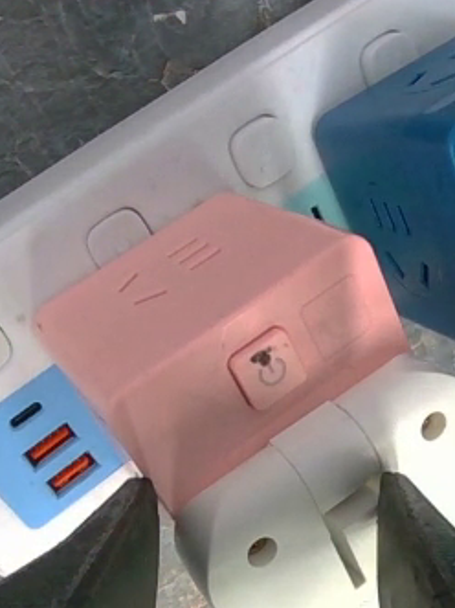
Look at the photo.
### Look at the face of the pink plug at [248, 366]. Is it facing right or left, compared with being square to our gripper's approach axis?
right

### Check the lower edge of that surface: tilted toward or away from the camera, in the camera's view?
away from the camera

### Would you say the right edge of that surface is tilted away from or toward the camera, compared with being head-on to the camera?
away from the camera

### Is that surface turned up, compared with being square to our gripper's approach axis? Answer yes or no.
yes

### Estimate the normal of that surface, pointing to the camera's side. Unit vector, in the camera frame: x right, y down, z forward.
[0.33, 0.12, -0.94]

